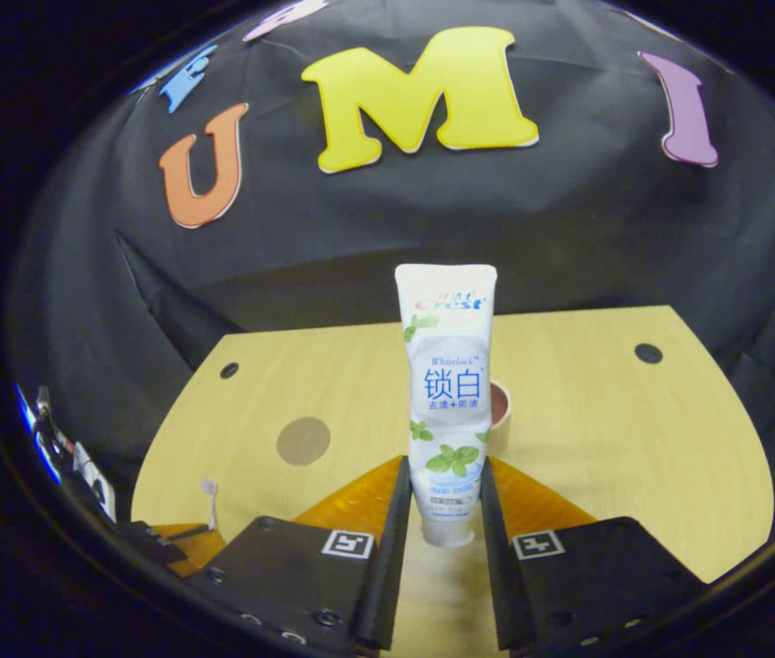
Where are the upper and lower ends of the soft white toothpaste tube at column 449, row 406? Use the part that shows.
column 447, row 263 and column 449, row 546
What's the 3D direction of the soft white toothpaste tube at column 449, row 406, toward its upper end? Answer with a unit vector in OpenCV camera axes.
[-0.02, -1.00, 0.01]
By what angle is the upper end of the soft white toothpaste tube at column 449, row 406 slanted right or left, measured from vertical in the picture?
0°.
